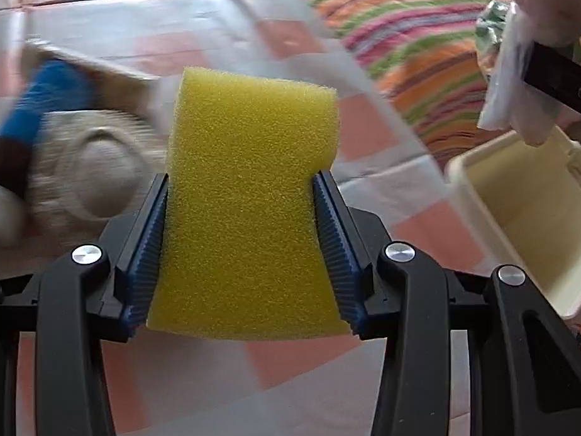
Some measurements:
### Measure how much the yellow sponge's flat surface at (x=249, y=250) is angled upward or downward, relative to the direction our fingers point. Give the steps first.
Normal (right, down, forward): x=0.22, y=-0.12, z=-0.97
Fingers: x=-0.12, y=-0.58, z=0.81
Result: 42 deg up

